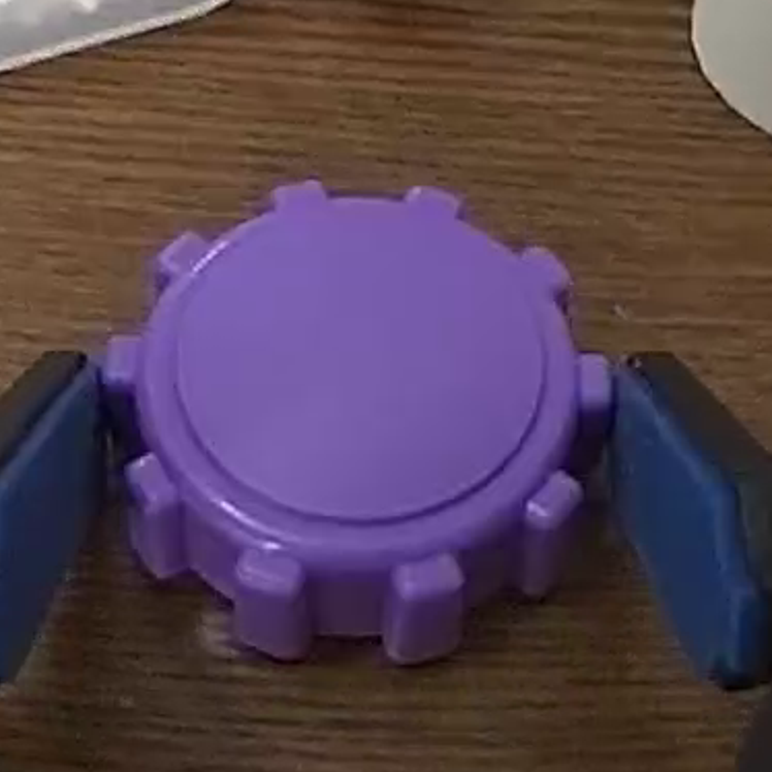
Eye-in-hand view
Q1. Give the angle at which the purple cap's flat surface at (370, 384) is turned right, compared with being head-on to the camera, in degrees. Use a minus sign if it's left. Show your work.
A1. Normal (right, down, forward): [0.04, -0.52, -0.85]
Result: 2

